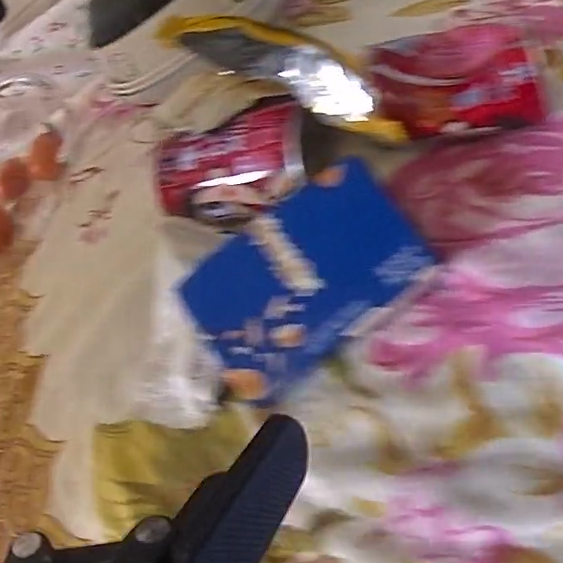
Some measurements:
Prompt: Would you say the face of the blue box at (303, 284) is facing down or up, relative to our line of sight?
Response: Up

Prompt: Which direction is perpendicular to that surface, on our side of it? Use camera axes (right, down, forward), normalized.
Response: [-0.25, -0.19, -0.95]

